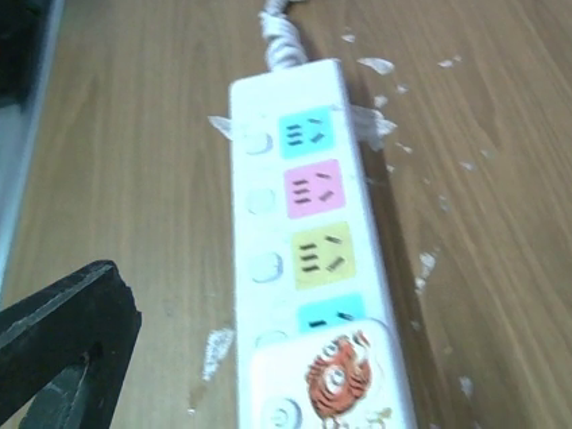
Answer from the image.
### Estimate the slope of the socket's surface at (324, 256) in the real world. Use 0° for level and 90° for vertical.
0°

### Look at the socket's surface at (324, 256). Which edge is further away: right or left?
left

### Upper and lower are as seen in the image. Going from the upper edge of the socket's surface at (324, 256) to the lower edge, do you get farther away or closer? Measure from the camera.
closer

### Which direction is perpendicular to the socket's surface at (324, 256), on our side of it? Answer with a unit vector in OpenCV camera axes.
[-0.27, -0.45, -0.85]

